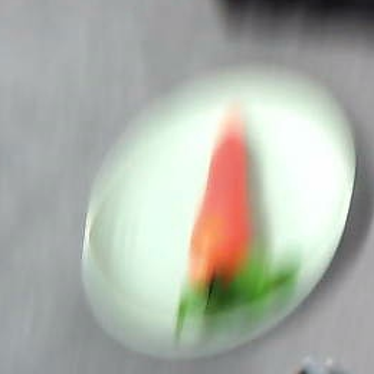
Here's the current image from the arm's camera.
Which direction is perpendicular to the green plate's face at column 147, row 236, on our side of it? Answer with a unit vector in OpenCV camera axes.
x=-0.41, y=-0.57, z=-0.71

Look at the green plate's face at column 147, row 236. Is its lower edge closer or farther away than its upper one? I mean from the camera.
closer

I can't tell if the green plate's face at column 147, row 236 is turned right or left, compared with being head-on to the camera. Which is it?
left

